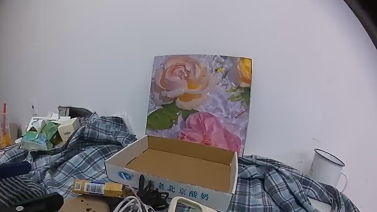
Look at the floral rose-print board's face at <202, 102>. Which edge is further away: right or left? The left edge
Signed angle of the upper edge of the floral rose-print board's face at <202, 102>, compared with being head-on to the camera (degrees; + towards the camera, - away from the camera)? -12
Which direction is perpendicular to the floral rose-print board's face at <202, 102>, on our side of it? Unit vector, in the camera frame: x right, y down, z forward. [-0.30, -0.17, -0.94]
